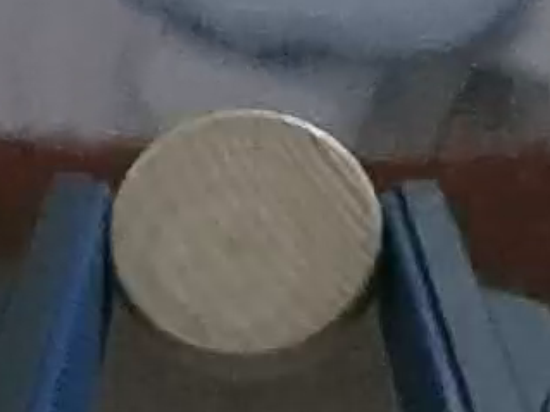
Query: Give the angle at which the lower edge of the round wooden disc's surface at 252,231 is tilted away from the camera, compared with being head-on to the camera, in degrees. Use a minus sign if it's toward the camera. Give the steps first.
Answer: Normal (right, down, forward): [-0.04, -0.34, -0.94]
Result: -19
